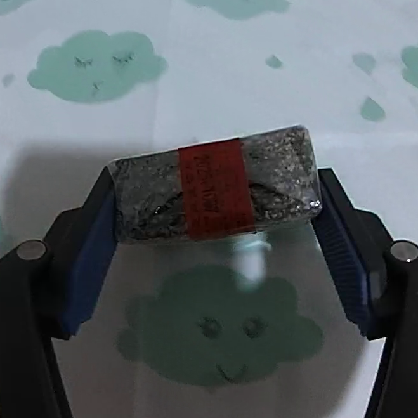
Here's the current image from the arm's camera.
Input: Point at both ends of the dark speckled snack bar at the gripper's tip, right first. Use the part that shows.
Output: (x=317, y=172) and (x=112, y=205)
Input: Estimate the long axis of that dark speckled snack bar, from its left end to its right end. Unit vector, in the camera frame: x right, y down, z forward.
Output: (0.98, -0.15, -0.13)
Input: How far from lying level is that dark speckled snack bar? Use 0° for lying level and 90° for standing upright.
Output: 6 degrees.
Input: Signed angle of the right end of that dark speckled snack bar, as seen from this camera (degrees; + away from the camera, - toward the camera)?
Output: -7
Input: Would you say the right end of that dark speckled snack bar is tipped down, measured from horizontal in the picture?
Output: Nope.
